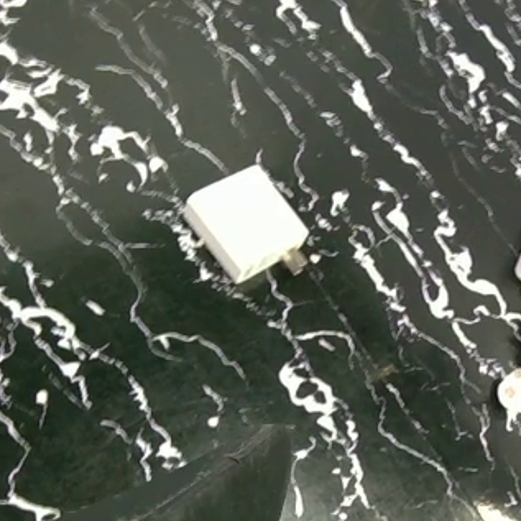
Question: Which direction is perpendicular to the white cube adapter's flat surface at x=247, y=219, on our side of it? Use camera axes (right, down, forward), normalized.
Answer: [0.20, -0.40, -0.89]

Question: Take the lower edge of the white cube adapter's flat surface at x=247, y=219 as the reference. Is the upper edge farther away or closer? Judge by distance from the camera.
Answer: farther away

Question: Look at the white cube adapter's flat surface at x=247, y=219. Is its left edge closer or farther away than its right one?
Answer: closer

